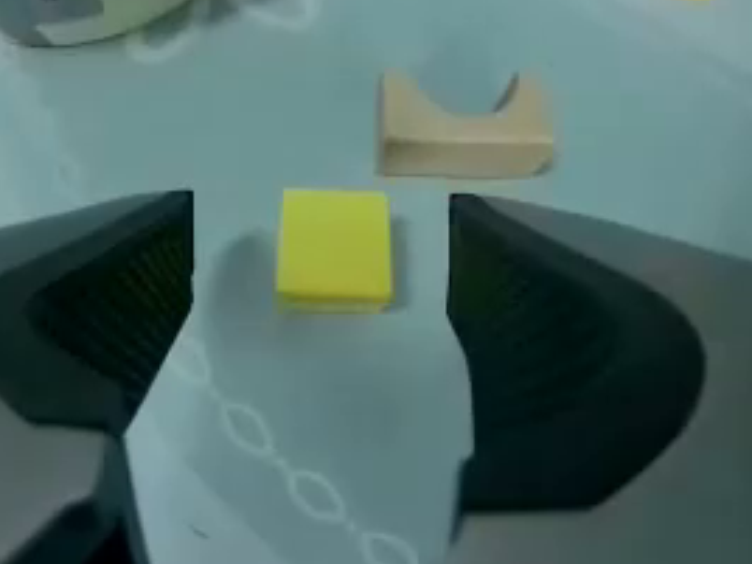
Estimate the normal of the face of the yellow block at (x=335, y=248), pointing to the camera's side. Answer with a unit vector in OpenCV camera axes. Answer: x=0.10, y=-0.03, z=-0.99
